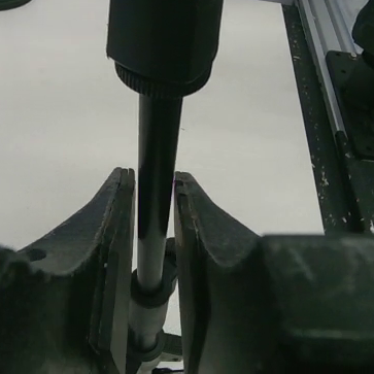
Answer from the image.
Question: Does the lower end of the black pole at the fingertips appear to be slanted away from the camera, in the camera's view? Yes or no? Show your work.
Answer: Ends: lower (x=149, y=292); upper (x=161, y=96)
Axis, upper to lower (right, down, forward): x=-0.09, y=0.75, z=0.66
Result: yes

